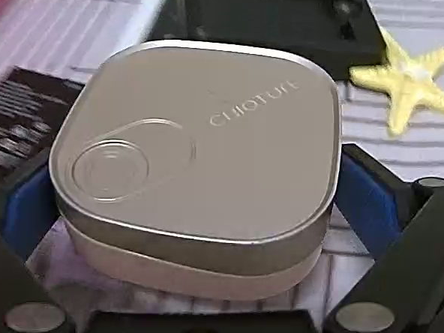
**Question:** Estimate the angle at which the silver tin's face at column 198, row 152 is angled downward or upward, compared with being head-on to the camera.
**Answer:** 38° upward

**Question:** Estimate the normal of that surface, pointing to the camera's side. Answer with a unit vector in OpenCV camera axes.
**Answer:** (-0.04, -0.60, -0.80)

